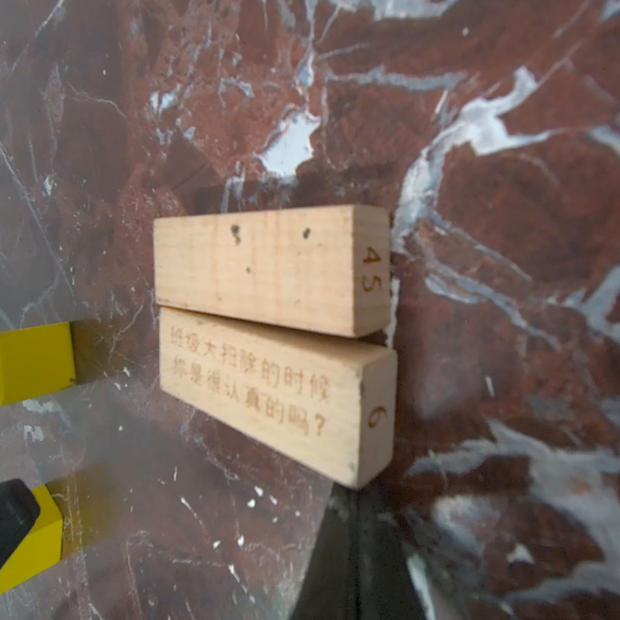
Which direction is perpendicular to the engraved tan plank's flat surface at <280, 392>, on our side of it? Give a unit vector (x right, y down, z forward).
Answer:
x=-0.67, y=0.13, z=-0.73
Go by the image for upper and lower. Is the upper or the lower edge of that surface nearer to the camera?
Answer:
The upper edge.
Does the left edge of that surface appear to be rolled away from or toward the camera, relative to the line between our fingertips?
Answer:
Away from the camera.
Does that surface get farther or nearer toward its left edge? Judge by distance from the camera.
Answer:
Farther.
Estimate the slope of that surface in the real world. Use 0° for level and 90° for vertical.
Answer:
1°.
